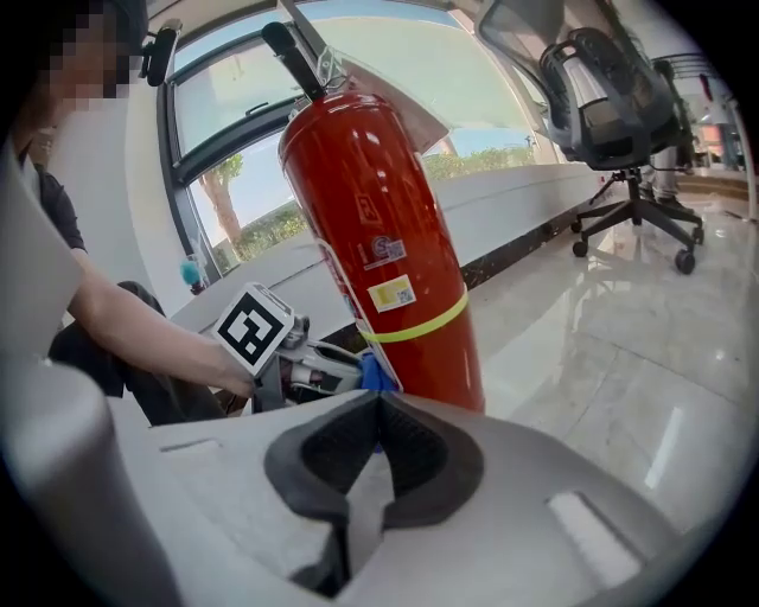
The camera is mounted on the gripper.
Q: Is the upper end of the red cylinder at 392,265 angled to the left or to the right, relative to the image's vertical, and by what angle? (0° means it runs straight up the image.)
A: 28° to the left
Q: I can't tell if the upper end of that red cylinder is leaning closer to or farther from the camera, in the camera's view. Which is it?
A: closer to the camera
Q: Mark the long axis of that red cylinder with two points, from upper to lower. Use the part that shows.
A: 303,108 and 465,417
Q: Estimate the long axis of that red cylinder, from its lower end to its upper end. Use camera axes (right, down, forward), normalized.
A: x=-0.47, y=-0.84, z=-0.27
